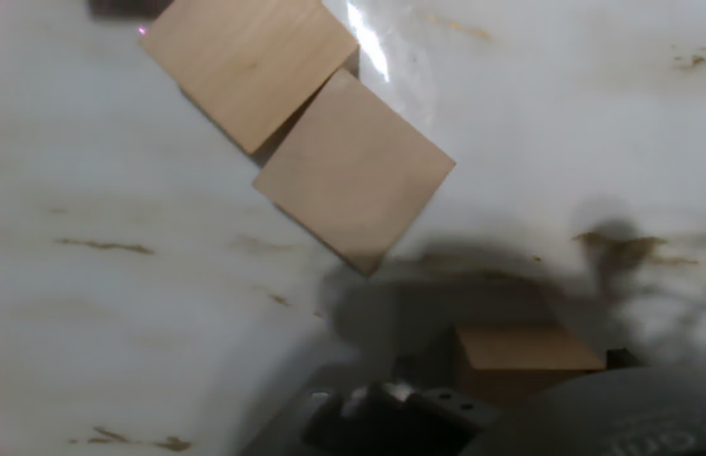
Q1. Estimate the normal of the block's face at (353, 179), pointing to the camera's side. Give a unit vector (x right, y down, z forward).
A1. [-0.04, 0.13, -0.99]

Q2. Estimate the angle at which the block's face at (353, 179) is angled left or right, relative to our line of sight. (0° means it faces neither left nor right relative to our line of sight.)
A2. 3 deg left

